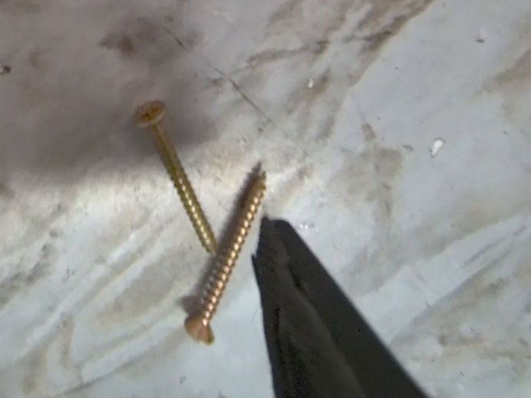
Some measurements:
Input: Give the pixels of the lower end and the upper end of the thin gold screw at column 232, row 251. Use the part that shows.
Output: column 194, row 339 and column 265, row 172
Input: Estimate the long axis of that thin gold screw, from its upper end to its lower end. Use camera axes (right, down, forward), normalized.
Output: x=-0.43, y=0.82, z=0.38
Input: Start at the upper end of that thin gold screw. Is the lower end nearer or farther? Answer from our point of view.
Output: farther
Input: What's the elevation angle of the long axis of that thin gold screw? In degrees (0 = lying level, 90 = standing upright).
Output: 1°
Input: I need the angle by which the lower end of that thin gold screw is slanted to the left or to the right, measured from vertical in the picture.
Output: 23° left
